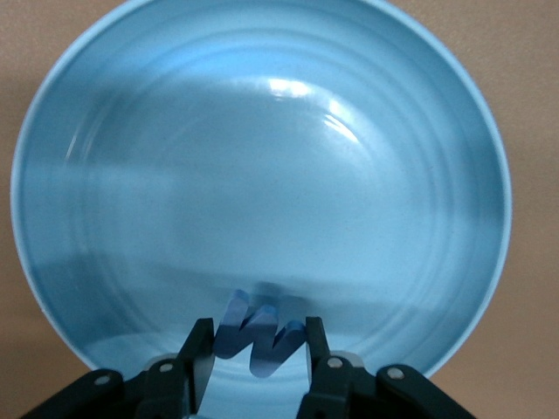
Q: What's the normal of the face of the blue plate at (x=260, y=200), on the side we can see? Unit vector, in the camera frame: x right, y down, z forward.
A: (-0.01, 0.30, -0.95)
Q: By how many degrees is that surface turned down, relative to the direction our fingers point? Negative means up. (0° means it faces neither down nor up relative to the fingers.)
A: 11
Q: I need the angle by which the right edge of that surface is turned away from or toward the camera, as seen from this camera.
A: toward the camera by 4 deg
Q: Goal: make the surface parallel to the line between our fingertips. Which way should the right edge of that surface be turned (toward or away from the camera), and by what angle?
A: turn it away from the camera by 1 deg
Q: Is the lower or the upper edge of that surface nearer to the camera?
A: the upper edge
